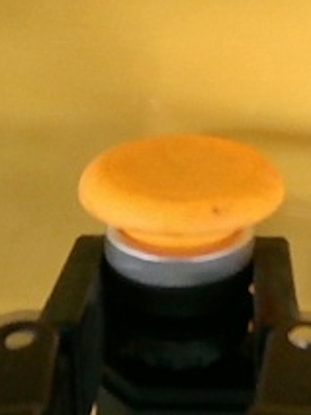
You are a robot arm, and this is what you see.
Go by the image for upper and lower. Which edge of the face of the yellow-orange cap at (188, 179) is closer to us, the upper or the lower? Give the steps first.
Normal (right, down, forward): (-0.01, -0.83, -0.55)
Result: The lower edge.
